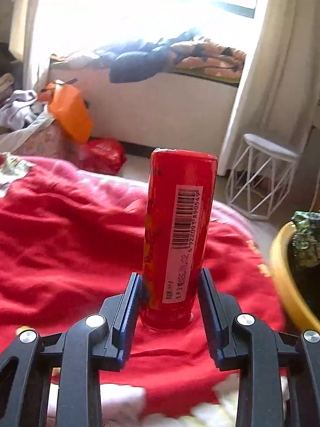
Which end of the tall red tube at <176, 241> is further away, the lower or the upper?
the lower end
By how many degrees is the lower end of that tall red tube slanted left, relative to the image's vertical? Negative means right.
8
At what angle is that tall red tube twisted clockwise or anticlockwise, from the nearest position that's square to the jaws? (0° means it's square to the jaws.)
clockwise by 6°
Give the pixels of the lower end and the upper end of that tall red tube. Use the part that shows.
<163, 330> and <188, 150>
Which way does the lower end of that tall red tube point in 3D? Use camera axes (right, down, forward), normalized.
x=-0.11, y=0.96, z=0.25
